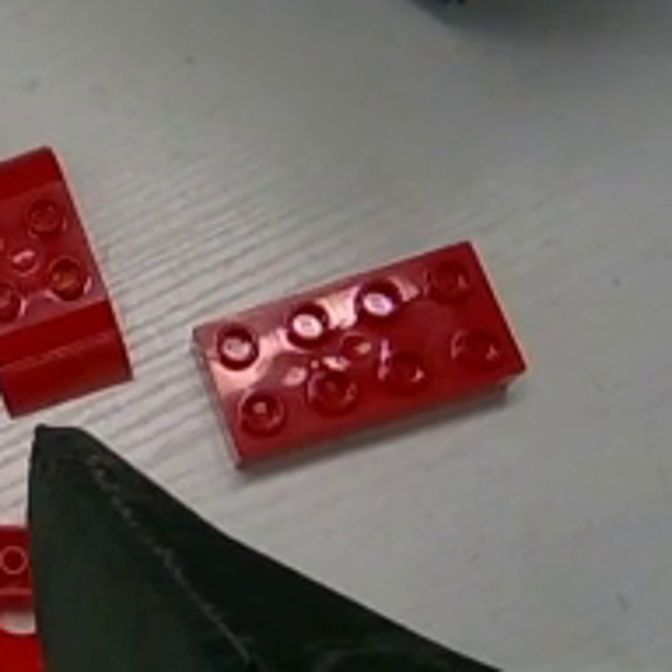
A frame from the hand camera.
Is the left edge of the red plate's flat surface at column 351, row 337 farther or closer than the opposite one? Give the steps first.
Normal (right, down, forward): x=0.13, y=-0.19, z=-0.97
Result: Closer
